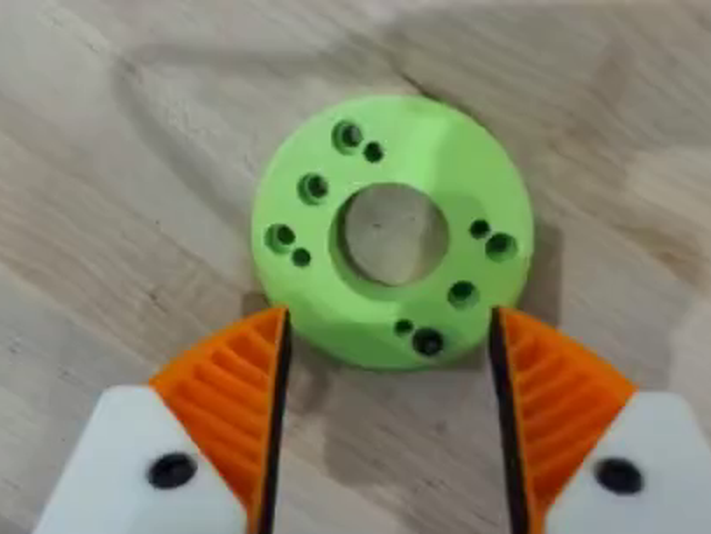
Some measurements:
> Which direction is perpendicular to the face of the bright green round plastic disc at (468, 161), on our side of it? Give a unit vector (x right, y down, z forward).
(-0.11, 0.21, -0.97)
